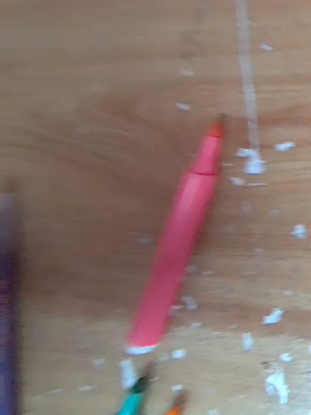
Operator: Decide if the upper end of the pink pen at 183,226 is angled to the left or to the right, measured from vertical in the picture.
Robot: right
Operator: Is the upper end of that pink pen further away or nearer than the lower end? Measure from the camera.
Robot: nearer
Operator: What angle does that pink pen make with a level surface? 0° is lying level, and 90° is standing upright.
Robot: 1 degree
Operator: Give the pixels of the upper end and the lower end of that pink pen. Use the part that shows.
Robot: 219,119 and 140,353
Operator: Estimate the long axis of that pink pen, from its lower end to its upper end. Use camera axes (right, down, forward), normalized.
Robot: [0.22, -0.90, -0.38]
